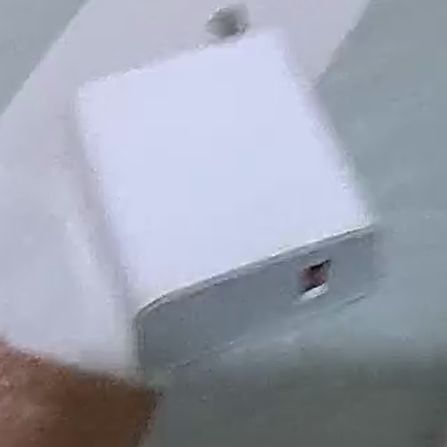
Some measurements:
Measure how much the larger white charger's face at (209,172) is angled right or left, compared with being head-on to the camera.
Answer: Left by 1°.
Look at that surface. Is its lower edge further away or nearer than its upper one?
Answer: Nearer.
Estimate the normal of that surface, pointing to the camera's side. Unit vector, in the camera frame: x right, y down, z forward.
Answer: x=-0.01, y=-0.56, z=-0.83
